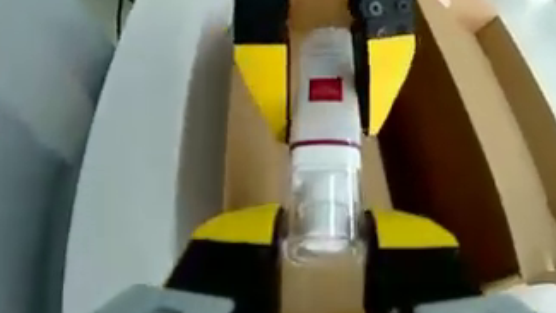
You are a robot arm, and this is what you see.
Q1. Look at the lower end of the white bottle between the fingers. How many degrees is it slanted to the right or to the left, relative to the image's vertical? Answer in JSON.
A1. {"direction": "none", "degrees": 0}

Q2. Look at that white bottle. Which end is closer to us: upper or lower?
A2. the lower end

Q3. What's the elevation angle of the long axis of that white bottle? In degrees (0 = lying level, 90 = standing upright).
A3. 6 degrees

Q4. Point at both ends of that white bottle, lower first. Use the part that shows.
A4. 327,261 and 326,28

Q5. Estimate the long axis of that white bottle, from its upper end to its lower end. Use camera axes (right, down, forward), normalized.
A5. (-0.09, 0.82, -0.56)

